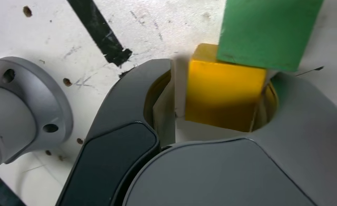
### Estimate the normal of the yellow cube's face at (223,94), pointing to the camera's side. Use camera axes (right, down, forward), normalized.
[-0.28, 0.43, -0.86]

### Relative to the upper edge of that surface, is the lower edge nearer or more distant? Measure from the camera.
more distant

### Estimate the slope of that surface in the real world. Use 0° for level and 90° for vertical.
2°

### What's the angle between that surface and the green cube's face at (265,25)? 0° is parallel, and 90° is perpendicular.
2°

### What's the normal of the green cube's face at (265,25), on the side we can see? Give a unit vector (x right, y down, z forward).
[-0.26, 0.44, -0.86]

